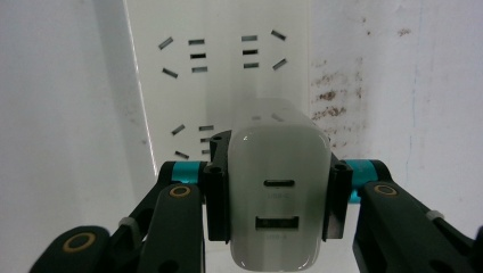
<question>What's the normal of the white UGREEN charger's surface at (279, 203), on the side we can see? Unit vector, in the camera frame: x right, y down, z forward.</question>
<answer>(0.02, 0.27, -0.96)</answer>
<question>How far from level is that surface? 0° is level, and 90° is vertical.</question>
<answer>4 degrees</answer>
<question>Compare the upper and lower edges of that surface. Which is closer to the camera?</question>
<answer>the upper edge</answer>
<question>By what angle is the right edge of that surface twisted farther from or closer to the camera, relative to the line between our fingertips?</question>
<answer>1 degree farther from the camera</answer>
